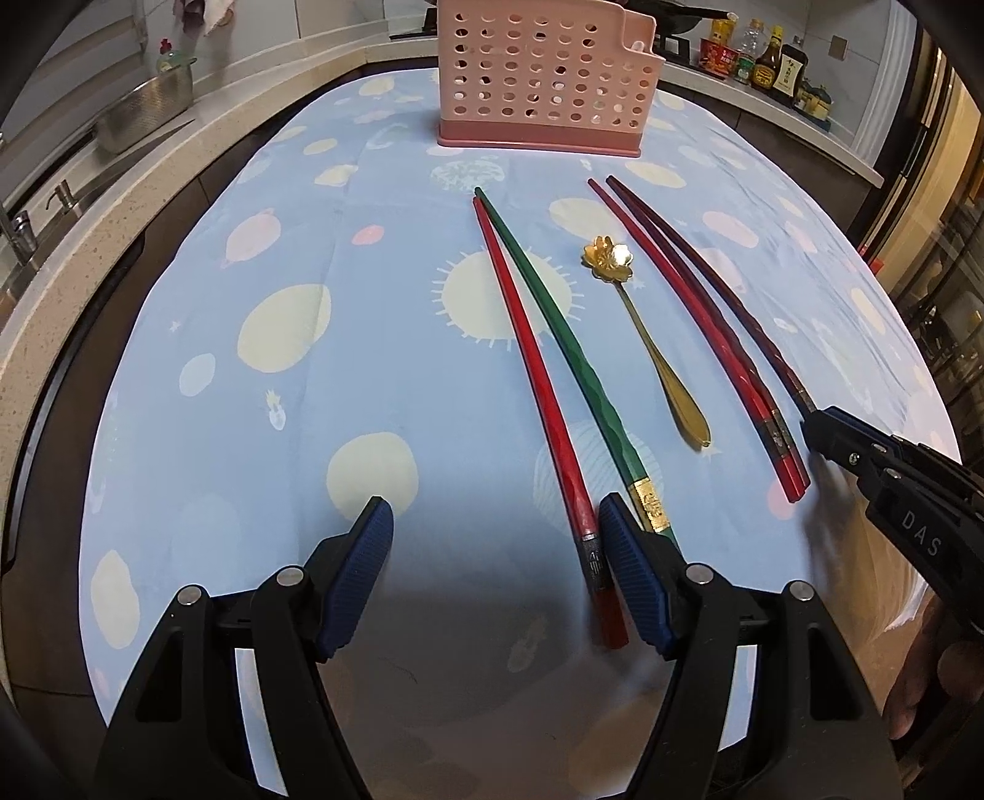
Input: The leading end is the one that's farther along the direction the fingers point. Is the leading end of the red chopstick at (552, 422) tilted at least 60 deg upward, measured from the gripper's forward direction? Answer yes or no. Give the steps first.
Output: Ends: upper (474, 197); lower (617, 648)
Axis, lower to upper (right, down, forward): x=-0.21, y=-0.85, z=0.48
Fingers: x=-0.01, y=-0.27, z=0.96
Result: No.
